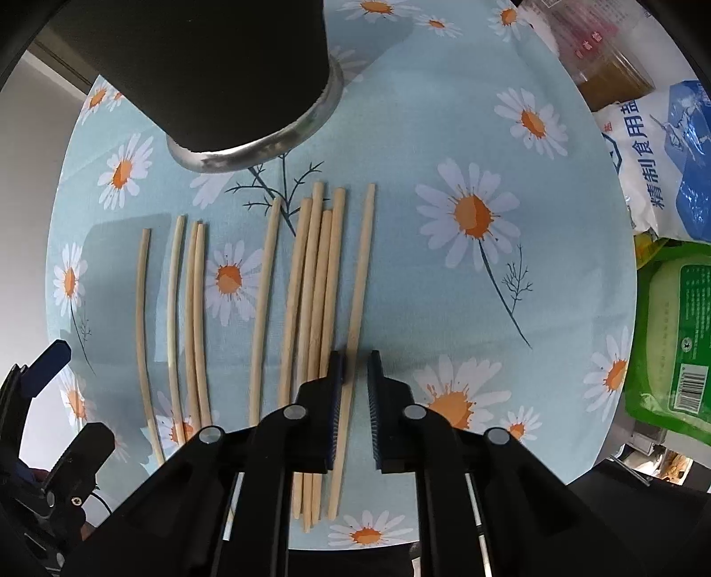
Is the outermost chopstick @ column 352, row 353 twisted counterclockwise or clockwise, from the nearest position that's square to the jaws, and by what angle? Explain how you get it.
Ends: upper column 371, row 183; lower column 331, row 519
Axis, lower to upper (right, down, forward): (0.11, -0.99, 0.03)
Fingers: (-0.01, -0.24, 0.97)
Result: Clockwise by 7 degrees.
